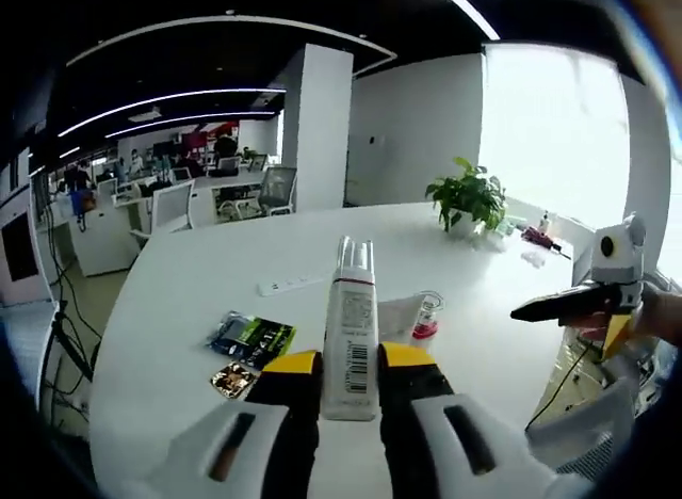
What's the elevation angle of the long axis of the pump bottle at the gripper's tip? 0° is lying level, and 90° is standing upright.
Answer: 19°
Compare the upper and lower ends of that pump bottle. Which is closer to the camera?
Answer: The lower end
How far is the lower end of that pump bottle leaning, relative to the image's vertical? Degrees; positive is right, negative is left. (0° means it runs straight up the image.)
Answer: -2
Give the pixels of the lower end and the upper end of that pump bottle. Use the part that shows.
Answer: (348, 421) and (354, 236)
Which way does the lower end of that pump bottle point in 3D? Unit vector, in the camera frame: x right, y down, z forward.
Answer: (-0.06, 0.71, -0.70)
